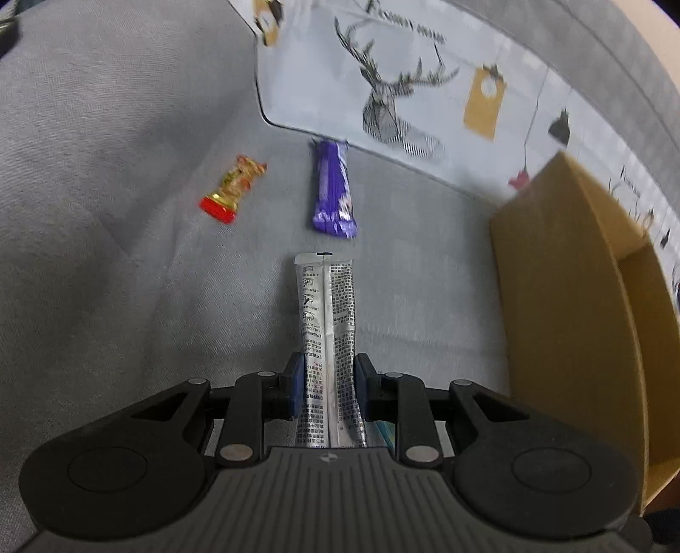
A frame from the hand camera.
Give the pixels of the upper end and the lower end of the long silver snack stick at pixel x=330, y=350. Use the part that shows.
x=326, y=252 and x=333, y=448

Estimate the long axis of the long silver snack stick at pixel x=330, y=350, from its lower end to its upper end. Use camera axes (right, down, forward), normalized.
x=-0.05, y=-0.88, z=0.47

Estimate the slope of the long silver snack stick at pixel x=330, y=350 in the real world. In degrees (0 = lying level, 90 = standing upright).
1°

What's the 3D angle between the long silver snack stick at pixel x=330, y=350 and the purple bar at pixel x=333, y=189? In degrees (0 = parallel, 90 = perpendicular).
7°

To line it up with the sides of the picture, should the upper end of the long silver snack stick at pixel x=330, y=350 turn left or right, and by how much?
turn it 2° right

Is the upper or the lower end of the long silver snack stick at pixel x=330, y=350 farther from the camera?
upper

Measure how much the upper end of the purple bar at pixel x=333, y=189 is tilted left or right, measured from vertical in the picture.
1° left

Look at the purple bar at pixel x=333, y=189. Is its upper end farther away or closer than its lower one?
farther away

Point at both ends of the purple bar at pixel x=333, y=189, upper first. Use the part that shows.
x=332, y=139 and x=334, y=239

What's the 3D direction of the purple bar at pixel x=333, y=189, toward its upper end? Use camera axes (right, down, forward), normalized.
x=-0.02, y=-0.93, z=0.36

